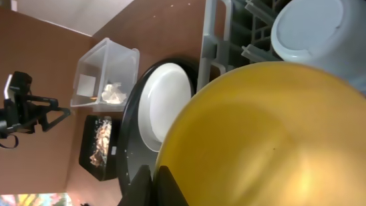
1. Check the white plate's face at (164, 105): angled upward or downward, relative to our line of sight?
Up.
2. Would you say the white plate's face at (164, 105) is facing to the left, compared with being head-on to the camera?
Yes.
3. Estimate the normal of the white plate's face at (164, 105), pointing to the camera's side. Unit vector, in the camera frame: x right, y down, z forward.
[-0.75, -0.16, -0.65]
